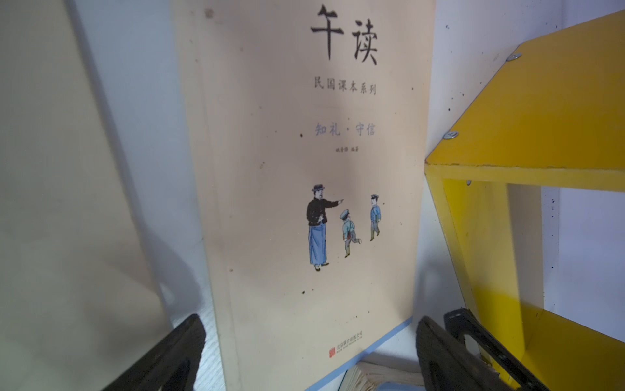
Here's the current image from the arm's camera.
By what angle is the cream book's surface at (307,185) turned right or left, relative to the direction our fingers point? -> right by 32 degrees
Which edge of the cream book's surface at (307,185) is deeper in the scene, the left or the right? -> the right edge
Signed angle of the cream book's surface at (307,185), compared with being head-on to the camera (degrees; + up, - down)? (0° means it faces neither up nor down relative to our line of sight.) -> -7
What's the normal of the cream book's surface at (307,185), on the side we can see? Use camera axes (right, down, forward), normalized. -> x=0.53, y=0.14, z=-0.84
